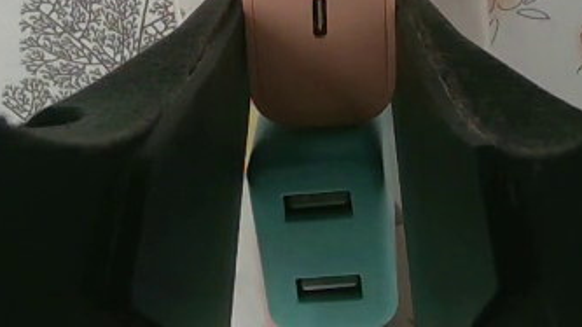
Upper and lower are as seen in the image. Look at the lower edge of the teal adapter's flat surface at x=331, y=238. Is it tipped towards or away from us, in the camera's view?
Away from us
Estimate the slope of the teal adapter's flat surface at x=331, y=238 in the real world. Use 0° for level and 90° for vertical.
3°
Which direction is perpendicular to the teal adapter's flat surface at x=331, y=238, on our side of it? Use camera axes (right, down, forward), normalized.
x=-0.01, y=0.53, z=-0.85
